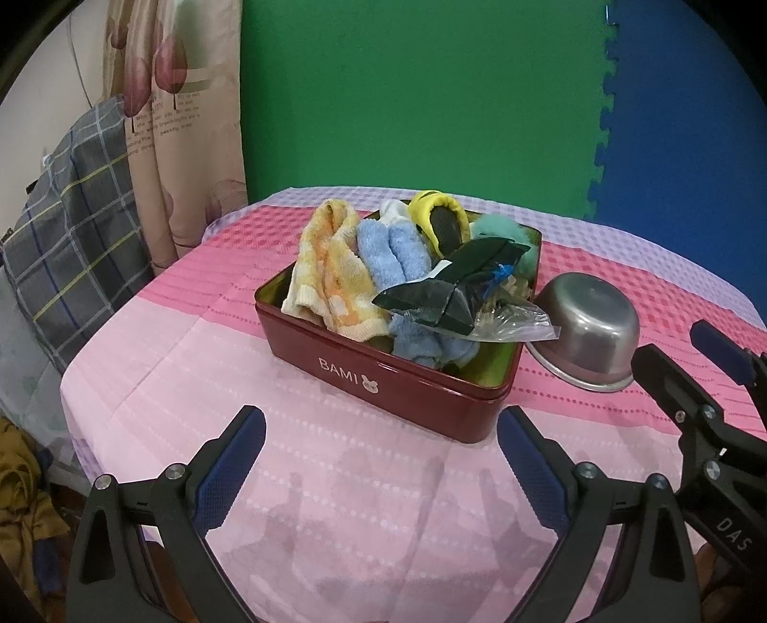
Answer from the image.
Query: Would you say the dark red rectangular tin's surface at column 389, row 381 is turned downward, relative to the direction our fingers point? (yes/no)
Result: Yes
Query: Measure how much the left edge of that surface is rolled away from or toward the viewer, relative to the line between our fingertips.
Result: 30° away
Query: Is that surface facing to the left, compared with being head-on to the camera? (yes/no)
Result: Yes
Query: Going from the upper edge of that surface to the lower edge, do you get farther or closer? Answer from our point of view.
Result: Farther
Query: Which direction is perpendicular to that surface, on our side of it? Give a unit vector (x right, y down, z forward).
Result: (-0.48, 0.53, -0.69)
